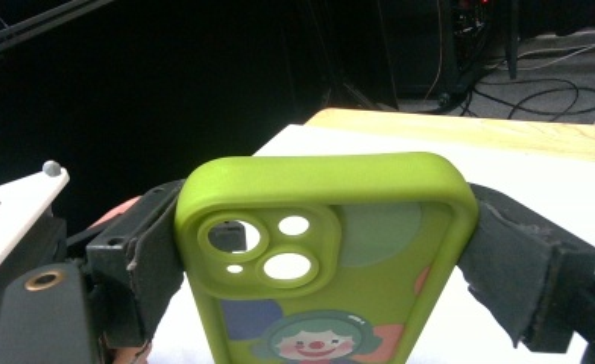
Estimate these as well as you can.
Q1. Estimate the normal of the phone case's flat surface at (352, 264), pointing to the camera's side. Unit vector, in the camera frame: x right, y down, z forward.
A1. [0.07, 0.57, -0.82]

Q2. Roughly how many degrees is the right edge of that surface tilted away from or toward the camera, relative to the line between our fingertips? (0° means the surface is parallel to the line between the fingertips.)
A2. Away from the camera by 2°

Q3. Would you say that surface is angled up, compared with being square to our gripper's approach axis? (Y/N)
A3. N

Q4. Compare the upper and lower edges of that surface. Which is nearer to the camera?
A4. The upper edge

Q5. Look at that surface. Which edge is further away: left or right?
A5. The right edge

